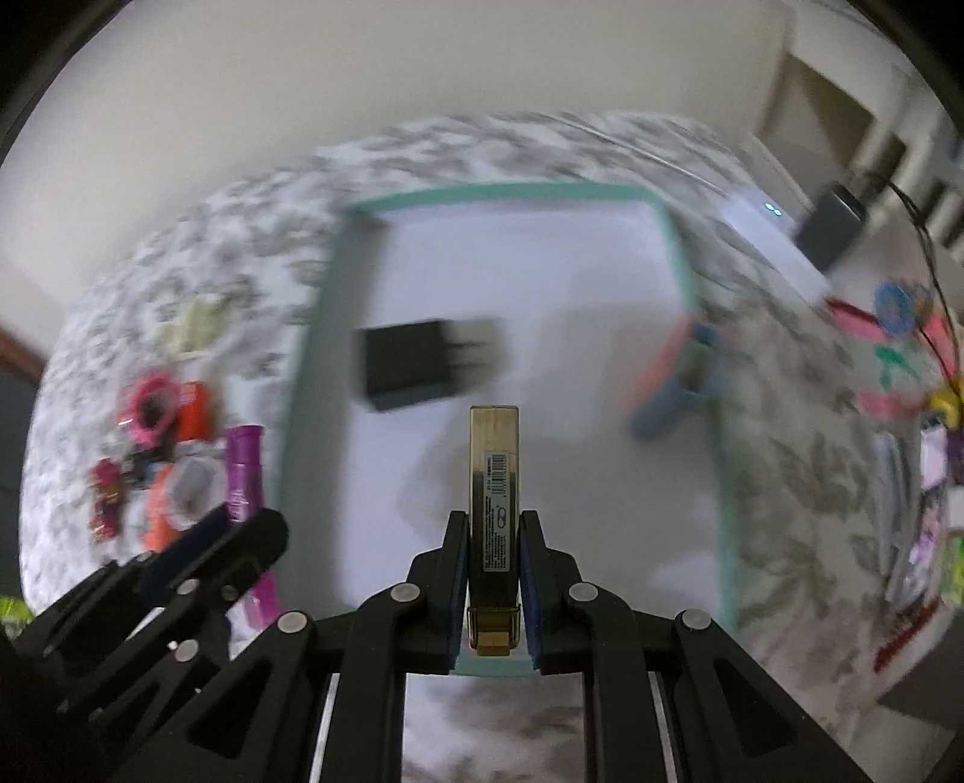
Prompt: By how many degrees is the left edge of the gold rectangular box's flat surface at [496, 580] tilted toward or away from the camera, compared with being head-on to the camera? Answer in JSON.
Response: {"direction": "none", "degrees": 0}

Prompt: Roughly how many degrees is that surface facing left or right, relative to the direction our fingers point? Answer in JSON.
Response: {"direction": "left", "degrees": 1}

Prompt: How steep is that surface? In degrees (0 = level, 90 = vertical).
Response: 14 degrees.

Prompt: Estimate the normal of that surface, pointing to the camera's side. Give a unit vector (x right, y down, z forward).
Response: [-0.03, -0.16, -0.99]

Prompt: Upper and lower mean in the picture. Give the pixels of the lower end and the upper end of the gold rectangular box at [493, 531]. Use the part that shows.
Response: [491, 655] and [494, 406]

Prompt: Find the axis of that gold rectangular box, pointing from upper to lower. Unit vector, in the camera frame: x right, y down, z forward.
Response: [-0.01, 0.98, -0.21]

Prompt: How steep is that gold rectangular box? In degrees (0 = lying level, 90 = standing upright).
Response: 10 degrees.

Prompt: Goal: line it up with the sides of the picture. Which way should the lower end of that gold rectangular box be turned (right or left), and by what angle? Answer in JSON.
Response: {"turn": "right", "degrees": 1}

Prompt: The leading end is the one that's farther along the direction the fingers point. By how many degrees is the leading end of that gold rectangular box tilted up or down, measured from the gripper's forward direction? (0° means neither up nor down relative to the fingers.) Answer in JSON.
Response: {"direction": "up", "degrees": 68}

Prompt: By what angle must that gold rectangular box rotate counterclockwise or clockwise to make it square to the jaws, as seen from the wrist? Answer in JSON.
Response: {"turn": "none", "degrees": 0}

